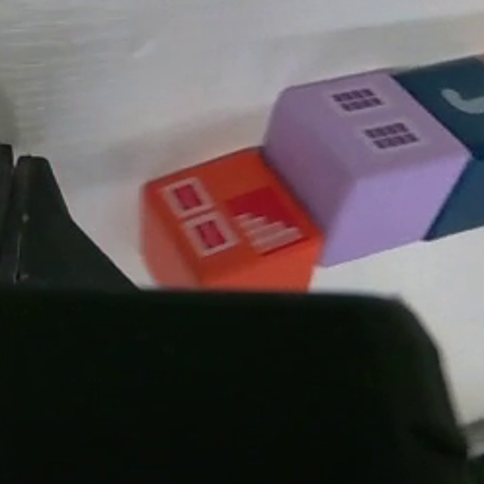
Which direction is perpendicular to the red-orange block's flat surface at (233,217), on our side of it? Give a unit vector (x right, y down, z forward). [0.10, -0.59, -0.80]
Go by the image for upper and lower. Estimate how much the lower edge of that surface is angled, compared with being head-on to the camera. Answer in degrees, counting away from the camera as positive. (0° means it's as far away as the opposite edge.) -38
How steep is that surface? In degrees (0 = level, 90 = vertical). 90°
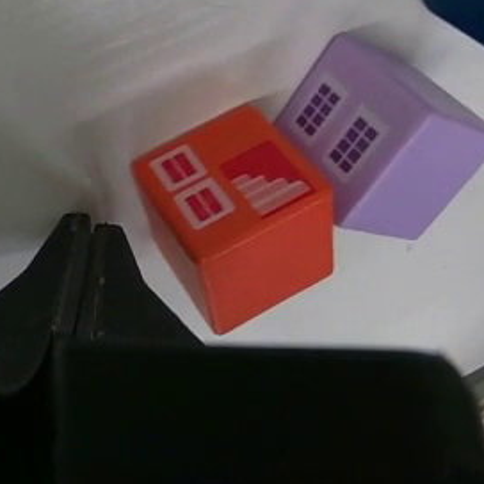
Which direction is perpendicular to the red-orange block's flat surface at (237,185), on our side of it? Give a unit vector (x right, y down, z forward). [-0.09, -0.54, -0.84]
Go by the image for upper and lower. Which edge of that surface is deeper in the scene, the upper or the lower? upper
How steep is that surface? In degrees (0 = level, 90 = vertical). 88°
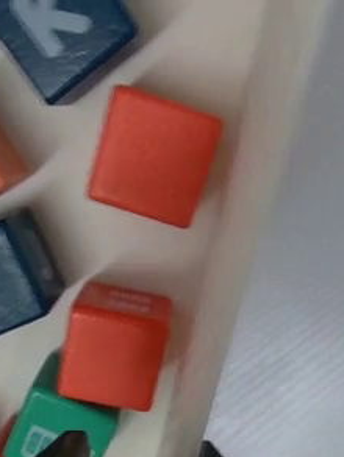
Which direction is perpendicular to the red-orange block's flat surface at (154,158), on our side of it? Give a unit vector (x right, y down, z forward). [-0.12, 0.13, -0.98]
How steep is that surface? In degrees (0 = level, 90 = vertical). 6°
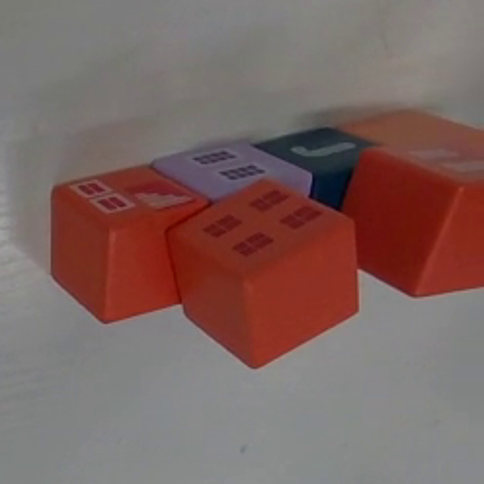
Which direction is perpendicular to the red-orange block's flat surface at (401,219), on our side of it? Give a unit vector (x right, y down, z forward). [-0.84, 0.10, -0.53]
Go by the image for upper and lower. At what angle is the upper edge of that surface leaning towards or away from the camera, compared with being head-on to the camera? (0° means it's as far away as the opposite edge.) towards by 7°
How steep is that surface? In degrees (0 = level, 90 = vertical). 82°
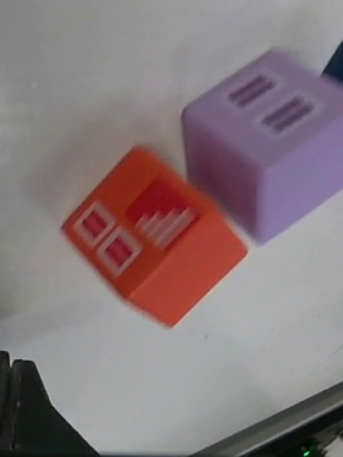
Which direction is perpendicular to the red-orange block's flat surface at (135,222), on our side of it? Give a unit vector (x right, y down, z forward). [-0.37, -0.26, -0.89]
